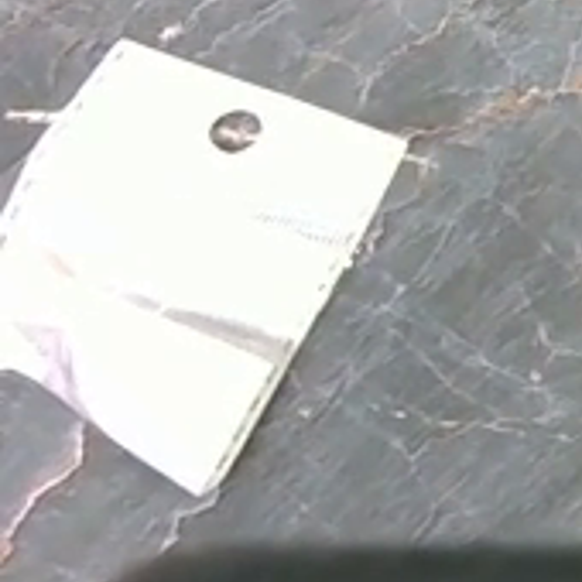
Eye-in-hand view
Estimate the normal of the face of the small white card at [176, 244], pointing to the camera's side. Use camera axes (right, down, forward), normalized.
(-0.34, -0.16, -0.93)
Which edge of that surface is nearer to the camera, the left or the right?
Right
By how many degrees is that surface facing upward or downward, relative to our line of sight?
Up by 12°
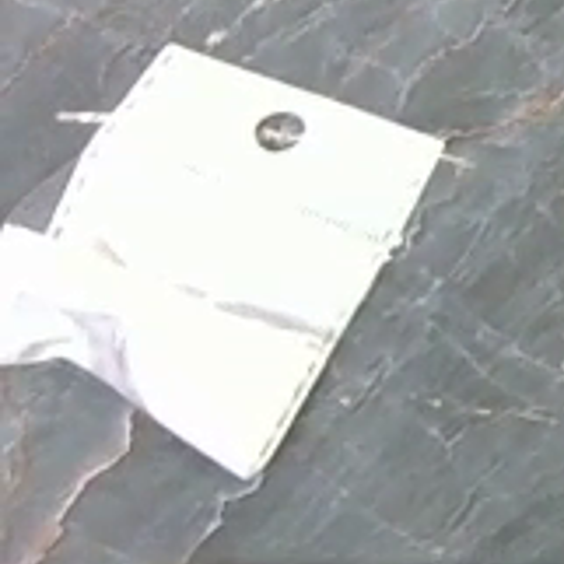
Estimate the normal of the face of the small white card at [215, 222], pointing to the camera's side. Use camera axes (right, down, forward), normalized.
(-0.21, -0.30, -0.93)
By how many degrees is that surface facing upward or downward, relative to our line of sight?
Up by 20°
